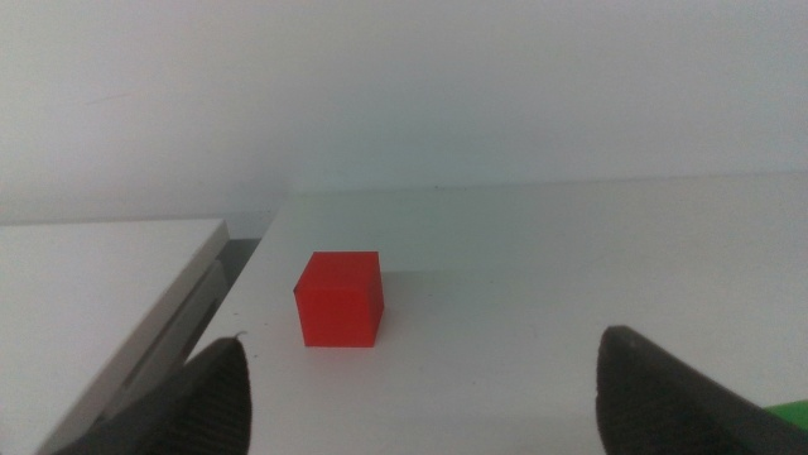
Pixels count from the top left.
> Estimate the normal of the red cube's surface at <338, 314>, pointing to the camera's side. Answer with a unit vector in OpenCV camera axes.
x=-0.06, y=0.52, z=-0.85
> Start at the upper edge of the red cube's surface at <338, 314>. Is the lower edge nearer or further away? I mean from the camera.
further away
